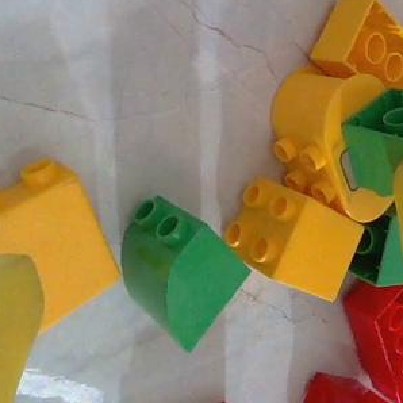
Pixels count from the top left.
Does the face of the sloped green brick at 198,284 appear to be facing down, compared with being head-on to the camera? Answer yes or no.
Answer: yes
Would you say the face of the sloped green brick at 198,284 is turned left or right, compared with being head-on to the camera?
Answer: right
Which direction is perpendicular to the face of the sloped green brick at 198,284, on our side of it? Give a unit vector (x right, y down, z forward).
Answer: x=0.52, y=0.28, z=-0.80
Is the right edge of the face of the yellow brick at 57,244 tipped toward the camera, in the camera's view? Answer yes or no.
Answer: no
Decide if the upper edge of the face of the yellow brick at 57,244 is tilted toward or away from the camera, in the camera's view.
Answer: toward
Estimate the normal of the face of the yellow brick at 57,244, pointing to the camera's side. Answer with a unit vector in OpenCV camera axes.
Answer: x=0.52, y=0.29, z=-0.80
